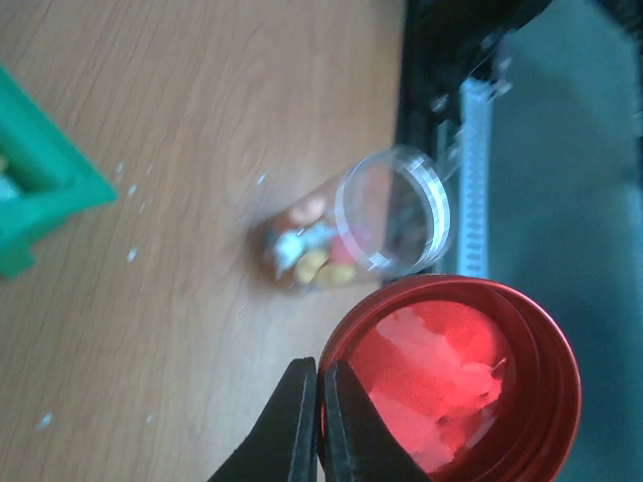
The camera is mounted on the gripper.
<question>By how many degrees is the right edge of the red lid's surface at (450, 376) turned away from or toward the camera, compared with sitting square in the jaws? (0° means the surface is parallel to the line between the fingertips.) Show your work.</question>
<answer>Normal (right, down, forward): (0.12, 0.00, -0.99)
Line between the fingertips: (1.00, 0.00, 0.00)
Result: away from the camera by 7 degrees</answer>
